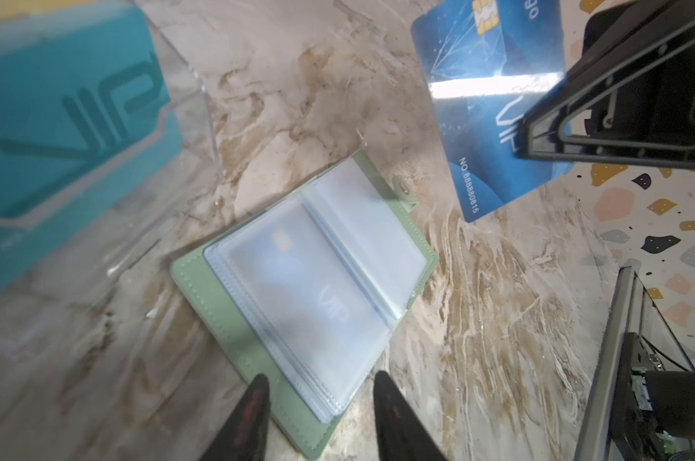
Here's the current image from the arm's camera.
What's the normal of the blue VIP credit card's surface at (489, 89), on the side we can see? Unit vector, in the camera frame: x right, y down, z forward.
x=0.11, y=0.31, z=-0.95
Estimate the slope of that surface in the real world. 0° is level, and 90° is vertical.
50°
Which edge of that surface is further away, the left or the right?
Right
